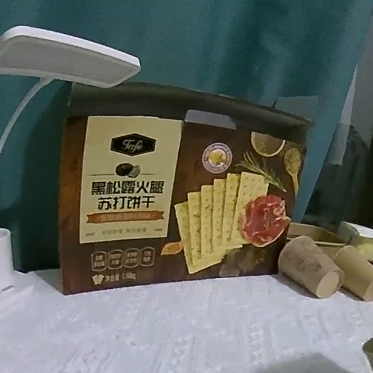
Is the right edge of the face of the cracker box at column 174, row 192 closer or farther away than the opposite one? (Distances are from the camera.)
farther away
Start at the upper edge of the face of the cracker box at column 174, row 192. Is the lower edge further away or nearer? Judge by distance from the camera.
further away
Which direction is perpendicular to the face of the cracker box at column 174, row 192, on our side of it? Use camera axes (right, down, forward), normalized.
[0.38, 0.16, -0.91]
